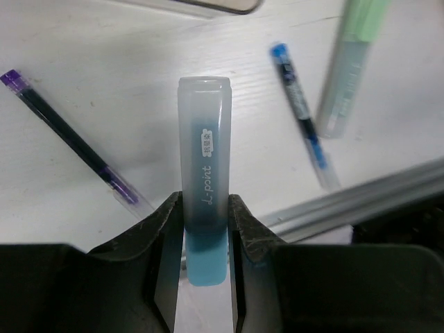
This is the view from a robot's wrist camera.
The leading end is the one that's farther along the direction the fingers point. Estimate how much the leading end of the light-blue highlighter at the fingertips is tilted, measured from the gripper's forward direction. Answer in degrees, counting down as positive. -65
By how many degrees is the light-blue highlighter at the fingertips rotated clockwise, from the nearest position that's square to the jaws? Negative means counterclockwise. 2
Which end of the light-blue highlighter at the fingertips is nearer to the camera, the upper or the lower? upper
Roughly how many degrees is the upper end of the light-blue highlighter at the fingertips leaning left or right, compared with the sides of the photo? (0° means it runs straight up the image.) 0°
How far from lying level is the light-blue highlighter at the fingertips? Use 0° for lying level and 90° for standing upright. 2°
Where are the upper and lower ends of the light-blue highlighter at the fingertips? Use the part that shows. (206,76) and (205,286)
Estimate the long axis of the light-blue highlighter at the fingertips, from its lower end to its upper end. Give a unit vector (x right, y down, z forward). (0.03, -0.91, -0.42)
